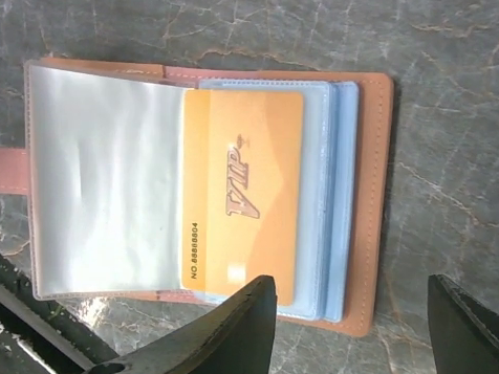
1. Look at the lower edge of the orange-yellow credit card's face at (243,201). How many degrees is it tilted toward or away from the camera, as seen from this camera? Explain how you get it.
Normal (right, down, forward): x=-0.49, y=0.05, z=-0.87
Result: Away by 5 degrees
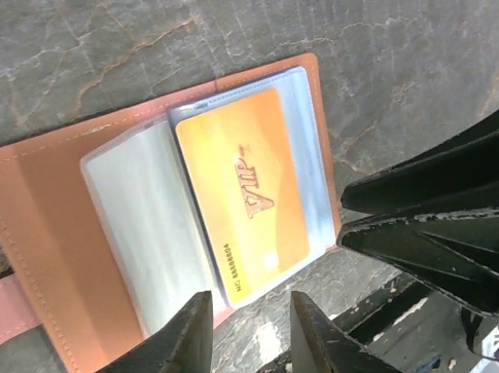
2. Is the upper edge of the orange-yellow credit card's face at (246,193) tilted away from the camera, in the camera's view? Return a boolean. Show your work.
Normal (right, down, forward): x=0.60, y=0.11, z=-0.79
Result: False
